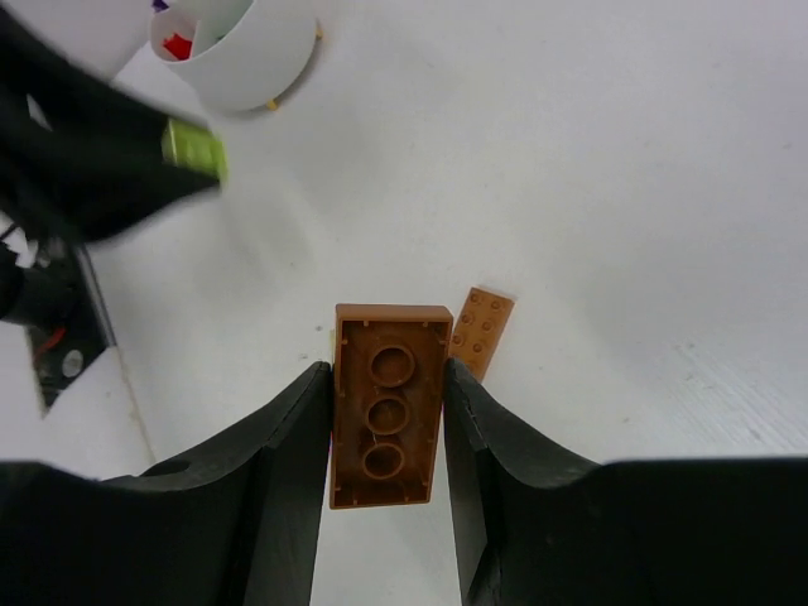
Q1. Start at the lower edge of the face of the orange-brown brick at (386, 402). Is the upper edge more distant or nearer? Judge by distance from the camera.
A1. nearer

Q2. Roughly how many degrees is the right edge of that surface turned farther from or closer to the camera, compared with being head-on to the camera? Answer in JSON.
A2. {"direction": "farther", "degrees": 9}

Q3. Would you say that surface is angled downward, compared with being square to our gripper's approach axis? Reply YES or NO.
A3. NO

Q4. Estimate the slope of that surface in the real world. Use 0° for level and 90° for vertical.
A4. 46 degrees

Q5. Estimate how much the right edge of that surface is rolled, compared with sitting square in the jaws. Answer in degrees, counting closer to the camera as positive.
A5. -10

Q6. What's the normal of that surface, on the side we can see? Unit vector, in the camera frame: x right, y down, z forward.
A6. (0.17, 0.24, -0.96)

